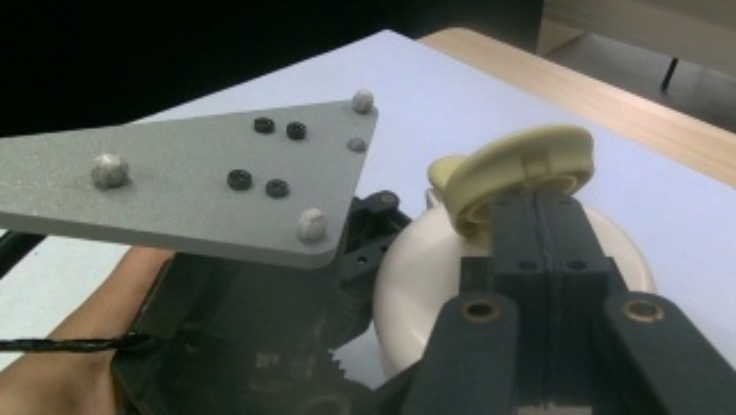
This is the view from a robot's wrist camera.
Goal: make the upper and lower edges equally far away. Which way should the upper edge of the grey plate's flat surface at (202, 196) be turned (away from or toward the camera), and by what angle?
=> turn it toward the camera by 50 degrees
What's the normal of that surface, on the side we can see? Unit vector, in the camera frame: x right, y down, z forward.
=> x=0.20, y=-0.75, z=-0.63
